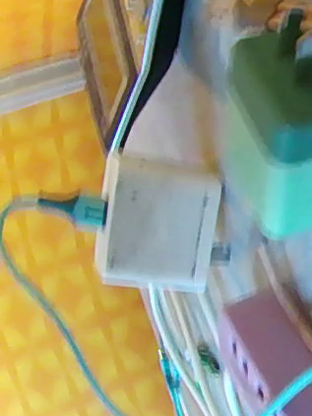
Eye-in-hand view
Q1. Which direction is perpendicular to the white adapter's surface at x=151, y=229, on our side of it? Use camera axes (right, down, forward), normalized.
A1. (0.29, 0.24, -0.93)

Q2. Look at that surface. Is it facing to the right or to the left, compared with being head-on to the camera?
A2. Right

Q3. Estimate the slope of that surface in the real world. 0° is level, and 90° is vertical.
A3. 89 deg

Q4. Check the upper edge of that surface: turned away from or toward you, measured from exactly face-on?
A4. Toward

